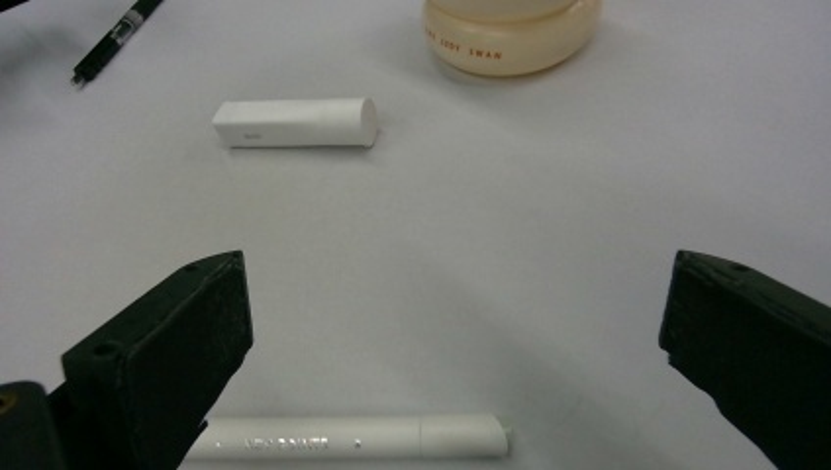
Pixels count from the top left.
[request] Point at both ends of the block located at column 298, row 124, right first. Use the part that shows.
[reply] column 376, row 122 and column 212, row 126
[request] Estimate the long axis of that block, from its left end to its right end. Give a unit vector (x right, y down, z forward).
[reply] x=0.96, y=0.05, z=-0.27
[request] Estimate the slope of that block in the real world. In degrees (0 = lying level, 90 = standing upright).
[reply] 3°
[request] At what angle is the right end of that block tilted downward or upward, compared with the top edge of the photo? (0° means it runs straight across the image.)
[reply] 1° up
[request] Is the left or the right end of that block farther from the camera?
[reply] Left
